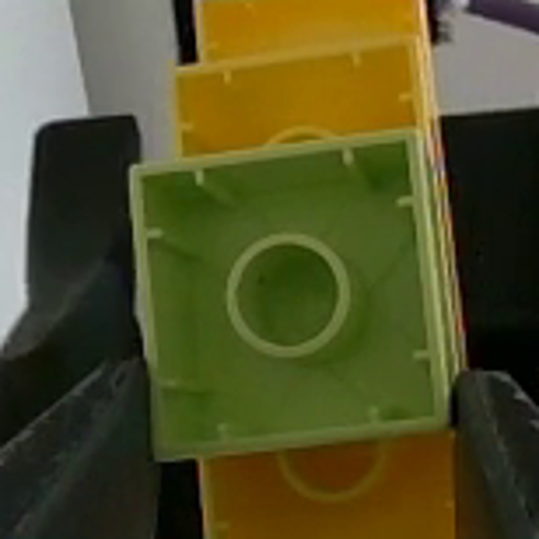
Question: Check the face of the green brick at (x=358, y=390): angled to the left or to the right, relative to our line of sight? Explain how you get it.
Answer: Normal (right, down, forward): (-0.22, -0.05, -0.97)
Result: Left

